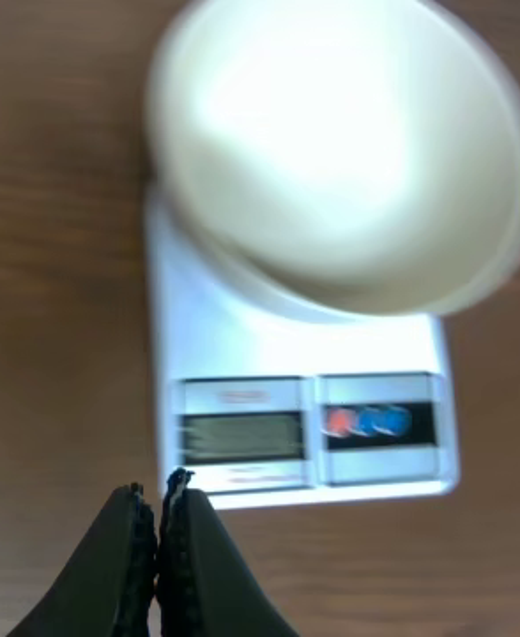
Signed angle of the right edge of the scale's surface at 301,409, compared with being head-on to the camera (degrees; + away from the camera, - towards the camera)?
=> 22
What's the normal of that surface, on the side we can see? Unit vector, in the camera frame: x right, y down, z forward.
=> (0.32, -0.18, -0.93)
